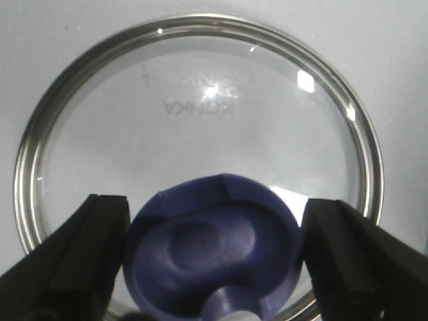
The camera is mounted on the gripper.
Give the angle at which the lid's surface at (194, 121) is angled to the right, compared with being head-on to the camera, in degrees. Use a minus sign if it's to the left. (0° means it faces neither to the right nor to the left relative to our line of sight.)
0
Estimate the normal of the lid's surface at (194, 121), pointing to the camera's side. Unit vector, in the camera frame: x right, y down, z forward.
[0.07, 0.25, -0.97]
